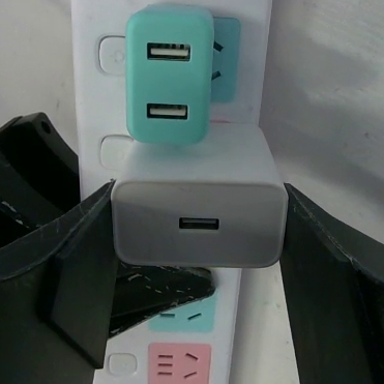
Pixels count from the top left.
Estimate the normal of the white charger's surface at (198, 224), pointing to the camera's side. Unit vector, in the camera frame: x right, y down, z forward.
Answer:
x=-0.04, y=0.38, z=-0.92
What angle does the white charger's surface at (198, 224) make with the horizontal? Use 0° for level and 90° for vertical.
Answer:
44 degrees
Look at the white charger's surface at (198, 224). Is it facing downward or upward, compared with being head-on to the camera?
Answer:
downward
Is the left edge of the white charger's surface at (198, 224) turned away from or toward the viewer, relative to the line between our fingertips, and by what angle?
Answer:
away from the viewer by 1 degree
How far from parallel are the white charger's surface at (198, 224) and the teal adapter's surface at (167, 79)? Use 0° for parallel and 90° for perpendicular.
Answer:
3 degrees
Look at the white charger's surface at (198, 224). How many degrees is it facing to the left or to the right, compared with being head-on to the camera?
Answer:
to the left by 2 degrees
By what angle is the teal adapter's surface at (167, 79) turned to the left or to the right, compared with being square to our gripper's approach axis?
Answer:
to the right by 1 degree
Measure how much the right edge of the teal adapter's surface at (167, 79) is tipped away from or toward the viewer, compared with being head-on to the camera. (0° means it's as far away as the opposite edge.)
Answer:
toward the viewer by 5 degrees
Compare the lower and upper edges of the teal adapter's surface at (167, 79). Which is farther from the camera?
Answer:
the lower edge
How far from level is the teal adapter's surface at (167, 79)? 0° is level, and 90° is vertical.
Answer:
45 degrees
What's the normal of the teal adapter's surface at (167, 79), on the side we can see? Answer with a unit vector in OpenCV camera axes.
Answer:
x=-0.02, y=0.44, z=-0.90
